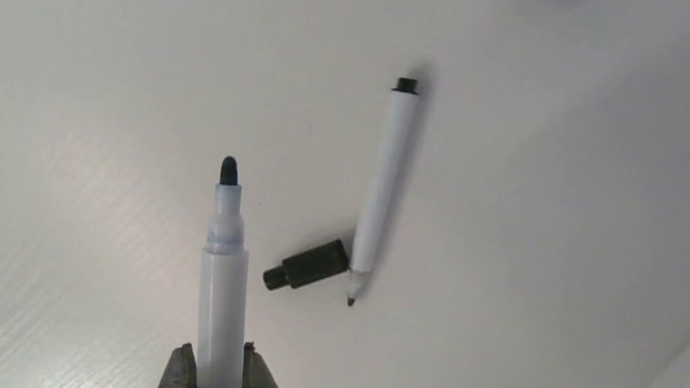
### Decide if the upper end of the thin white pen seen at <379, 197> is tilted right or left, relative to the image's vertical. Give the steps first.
Ends: upper <411, 79>; lower <350, 305>
Result: right

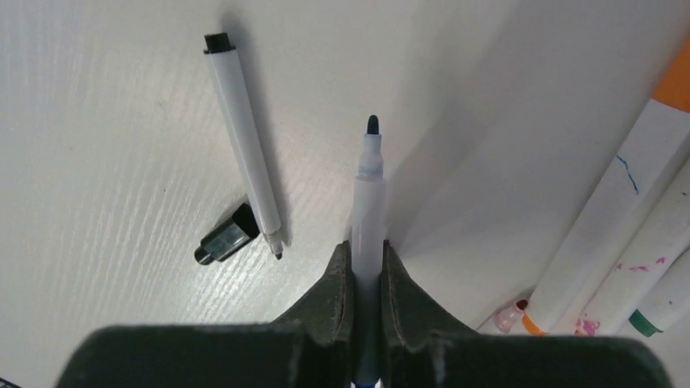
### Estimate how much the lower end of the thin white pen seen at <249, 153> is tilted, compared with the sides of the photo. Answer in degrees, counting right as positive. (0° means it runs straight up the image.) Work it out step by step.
Ends: lower <278, 259>; upper <216, 33>
Result: 15

